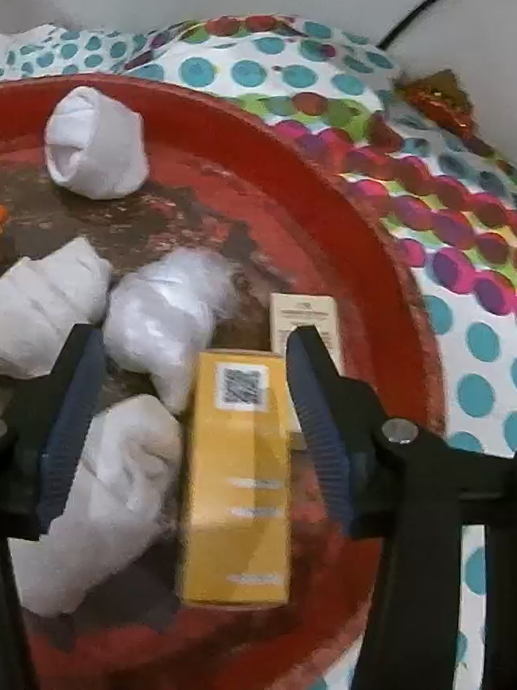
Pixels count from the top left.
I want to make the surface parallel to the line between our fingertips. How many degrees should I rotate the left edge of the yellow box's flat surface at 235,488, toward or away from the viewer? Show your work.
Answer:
Normal (right, down, forward): (0.18, -0.44, -0.88)
Line between the fingertips: (0.99, -0.02, 0.14)
Result: Turn it away from the viewer by 4 degrees
